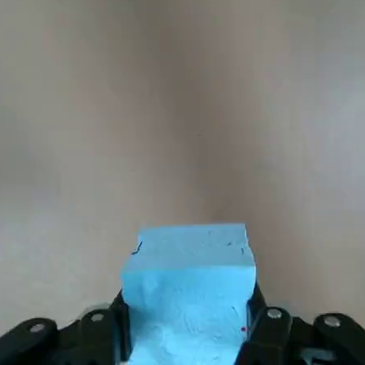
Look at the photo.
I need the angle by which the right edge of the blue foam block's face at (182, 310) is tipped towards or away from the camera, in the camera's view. 7° towards
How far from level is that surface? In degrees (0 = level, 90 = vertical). 11°
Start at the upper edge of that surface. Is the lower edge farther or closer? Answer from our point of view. farther
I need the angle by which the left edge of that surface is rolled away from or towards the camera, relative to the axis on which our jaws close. 1° away
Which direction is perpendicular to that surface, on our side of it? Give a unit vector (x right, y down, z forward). [-0.12, 0.12, -0.99]
